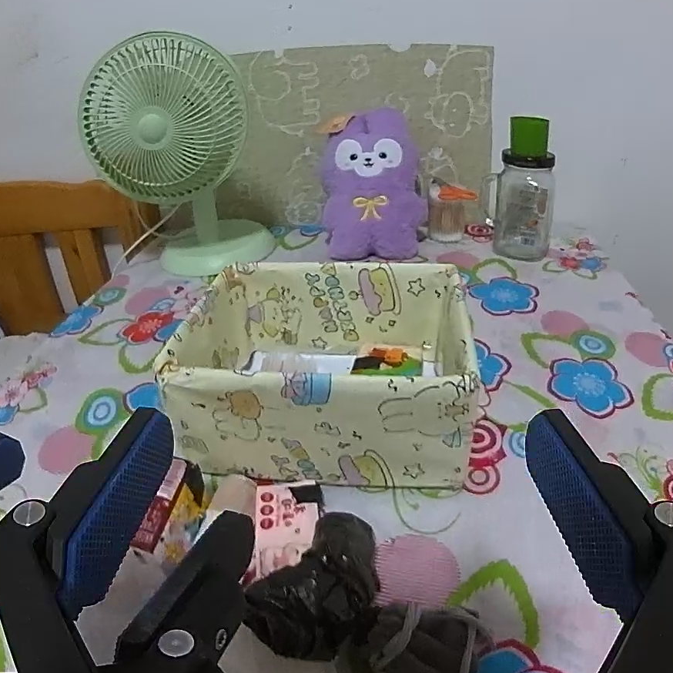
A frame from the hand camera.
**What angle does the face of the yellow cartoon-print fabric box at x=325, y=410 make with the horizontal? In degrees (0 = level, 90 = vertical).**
90 deg.

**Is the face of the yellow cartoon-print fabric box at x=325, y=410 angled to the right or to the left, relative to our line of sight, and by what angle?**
To the left by 10 deg.

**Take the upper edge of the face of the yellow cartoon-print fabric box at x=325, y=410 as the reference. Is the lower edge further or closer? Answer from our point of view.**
Further.

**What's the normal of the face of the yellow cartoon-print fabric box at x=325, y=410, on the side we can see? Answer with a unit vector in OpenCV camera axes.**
(-0.11, 0.55, -0.83)

